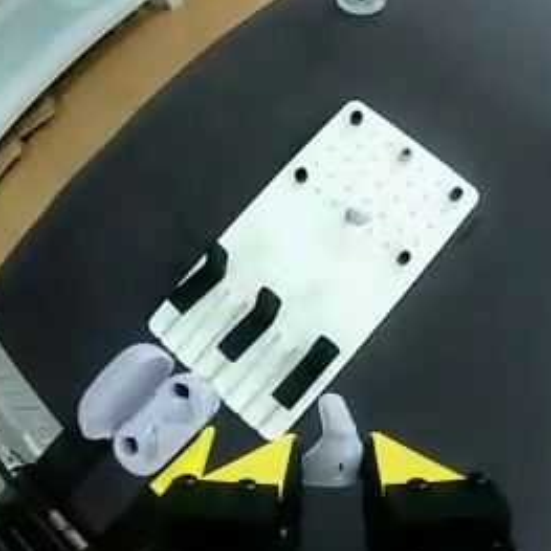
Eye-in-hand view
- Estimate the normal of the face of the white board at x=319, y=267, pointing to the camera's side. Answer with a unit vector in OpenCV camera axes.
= (-0.14, -0.17, -0.98)
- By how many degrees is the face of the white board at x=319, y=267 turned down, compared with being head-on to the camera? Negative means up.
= -11
